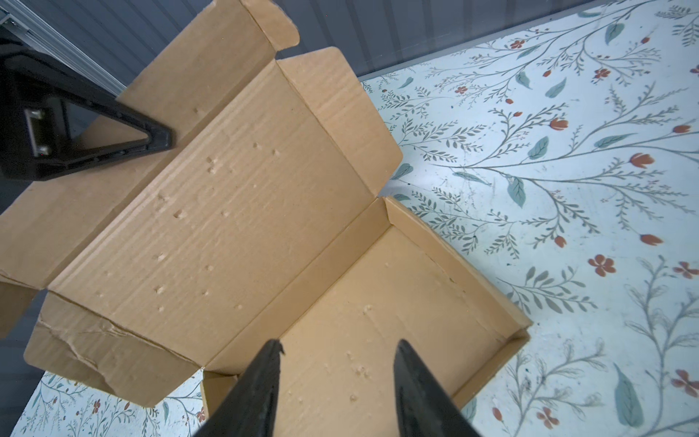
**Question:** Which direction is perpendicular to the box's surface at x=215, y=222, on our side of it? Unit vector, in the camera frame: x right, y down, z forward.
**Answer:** (0.39, 0.42, -0.82)

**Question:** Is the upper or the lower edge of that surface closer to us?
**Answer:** Upper

